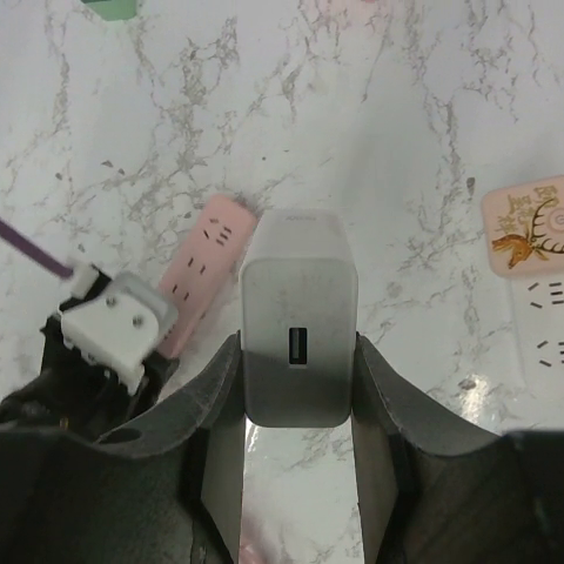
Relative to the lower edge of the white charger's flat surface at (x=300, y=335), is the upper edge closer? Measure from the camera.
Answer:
Yes.
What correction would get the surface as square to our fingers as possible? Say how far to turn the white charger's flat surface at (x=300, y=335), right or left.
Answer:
Turn it 1 degree left.
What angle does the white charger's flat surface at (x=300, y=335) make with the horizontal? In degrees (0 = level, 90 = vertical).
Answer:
31 degrees.
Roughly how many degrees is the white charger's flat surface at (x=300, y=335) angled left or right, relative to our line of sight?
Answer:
0 degrees.
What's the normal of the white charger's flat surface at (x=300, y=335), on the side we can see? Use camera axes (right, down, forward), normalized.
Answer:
x=-0.03, y=0.39, z=-0.92
